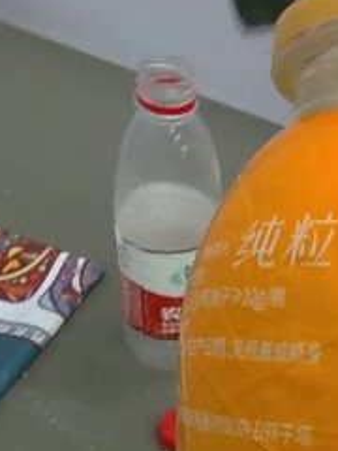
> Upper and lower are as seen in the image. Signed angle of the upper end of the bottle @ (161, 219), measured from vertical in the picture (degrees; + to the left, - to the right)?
-6
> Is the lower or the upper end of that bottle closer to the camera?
the upper end
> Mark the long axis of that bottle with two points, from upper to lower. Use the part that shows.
(177, 60) and (145, 369)
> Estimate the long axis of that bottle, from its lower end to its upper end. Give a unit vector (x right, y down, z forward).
x=0.11, y=-0.83, z=-0.55
